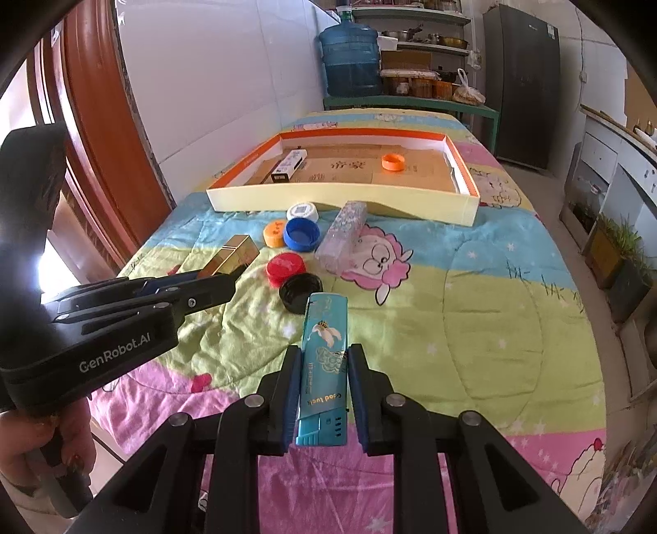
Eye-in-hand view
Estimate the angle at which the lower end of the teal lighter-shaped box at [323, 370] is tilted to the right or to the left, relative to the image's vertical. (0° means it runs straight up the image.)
To the left by 2°.
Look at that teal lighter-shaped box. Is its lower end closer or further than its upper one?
Closer.
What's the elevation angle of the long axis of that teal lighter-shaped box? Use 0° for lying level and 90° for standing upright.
1°.
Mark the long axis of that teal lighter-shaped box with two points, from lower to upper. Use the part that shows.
[321, 446] and [326, 293]
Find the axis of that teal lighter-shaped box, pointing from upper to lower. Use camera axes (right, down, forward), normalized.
(-0.02, 0.72, -0.69)
